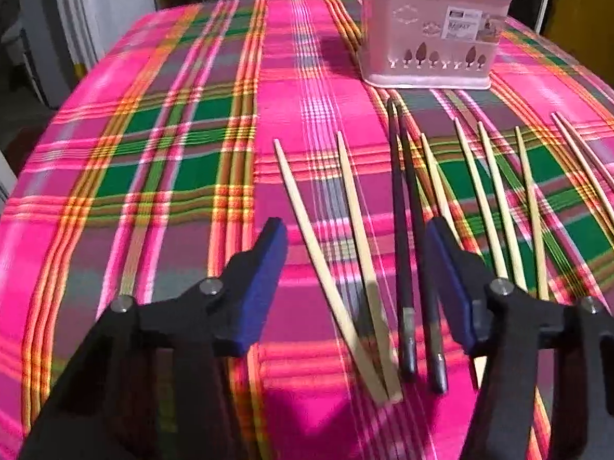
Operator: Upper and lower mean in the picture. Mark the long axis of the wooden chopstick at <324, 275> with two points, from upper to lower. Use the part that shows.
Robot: <275, 139> and <383, 404>
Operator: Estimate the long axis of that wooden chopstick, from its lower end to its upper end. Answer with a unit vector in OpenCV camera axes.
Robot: (-0.29, -0.78, 0.55)
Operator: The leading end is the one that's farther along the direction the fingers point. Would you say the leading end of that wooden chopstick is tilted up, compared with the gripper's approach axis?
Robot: Yes
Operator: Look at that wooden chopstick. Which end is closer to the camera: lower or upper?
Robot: Lower
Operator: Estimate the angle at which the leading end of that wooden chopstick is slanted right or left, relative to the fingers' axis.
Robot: 24° left
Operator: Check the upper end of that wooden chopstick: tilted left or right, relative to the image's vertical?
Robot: Left
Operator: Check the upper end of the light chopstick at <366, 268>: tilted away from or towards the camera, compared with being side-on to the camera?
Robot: Away
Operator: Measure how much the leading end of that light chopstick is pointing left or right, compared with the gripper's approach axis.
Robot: 10° left
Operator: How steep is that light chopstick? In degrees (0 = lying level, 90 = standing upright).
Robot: 0°
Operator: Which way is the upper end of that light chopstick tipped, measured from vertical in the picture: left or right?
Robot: Left
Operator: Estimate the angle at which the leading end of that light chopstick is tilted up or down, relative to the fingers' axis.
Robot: 25° up
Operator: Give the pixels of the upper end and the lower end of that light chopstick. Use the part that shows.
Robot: <338, 131> and <397, 401>
